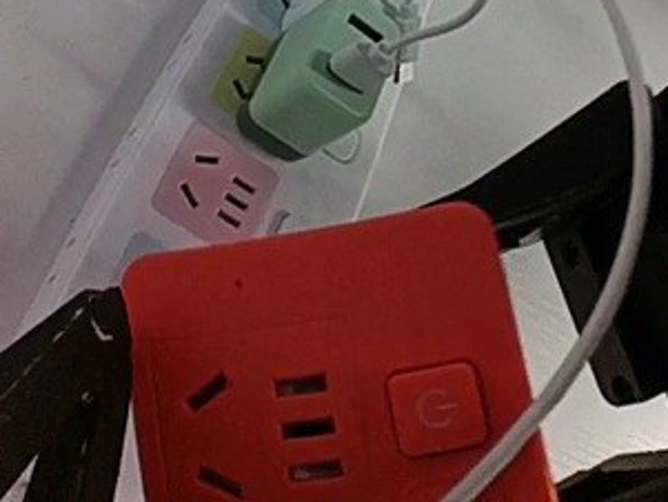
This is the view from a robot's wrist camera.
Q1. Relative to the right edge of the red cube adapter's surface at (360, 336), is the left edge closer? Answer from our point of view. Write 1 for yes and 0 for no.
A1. 0

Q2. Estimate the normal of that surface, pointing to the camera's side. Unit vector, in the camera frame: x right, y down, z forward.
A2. x=-0.20, y=-0.20, z=-0.96

